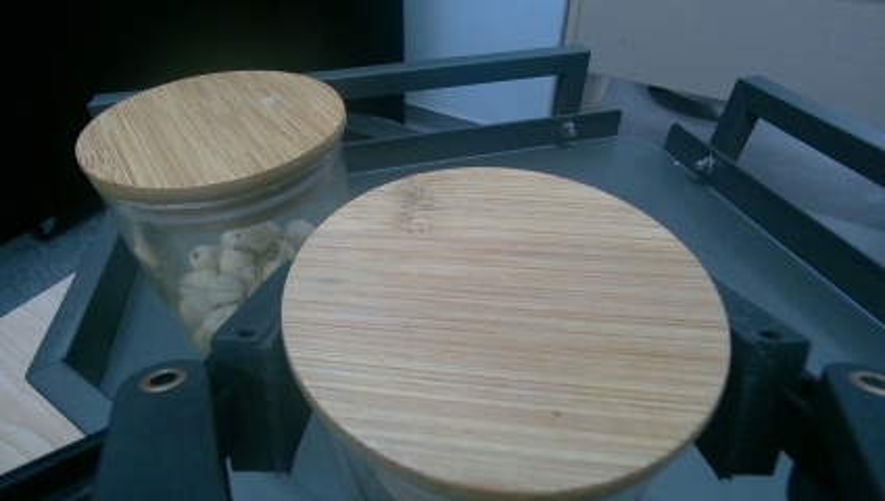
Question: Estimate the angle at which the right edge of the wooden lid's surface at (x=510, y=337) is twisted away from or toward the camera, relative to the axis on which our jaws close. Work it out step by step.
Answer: Normal (right, down, forward): [0.00, -0.73, -0.68]
Line between the fingertips: [1.00, 0.01, 0.01]
Result: Toward by 1°.

